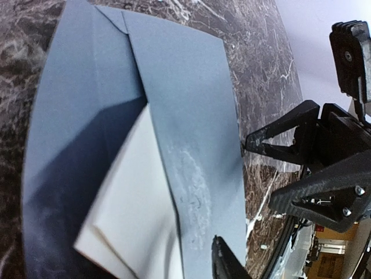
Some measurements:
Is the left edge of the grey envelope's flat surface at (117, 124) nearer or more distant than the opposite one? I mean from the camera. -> Nearer
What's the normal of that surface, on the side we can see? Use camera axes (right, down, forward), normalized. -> x=0.73, y=-0.04, z=-0.69
